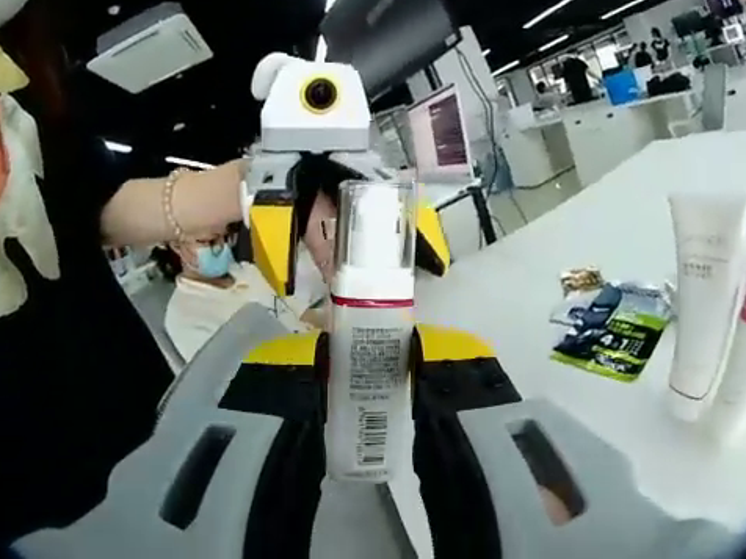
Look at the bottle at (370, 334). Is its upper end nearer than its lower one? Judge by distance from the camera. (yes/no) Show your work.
Ends: upper (376, 182); lower (364, 481)
Axis, lower to upper (right, down, forward): x=0.03, y=-0.98, z=-0.19
Result: Yes
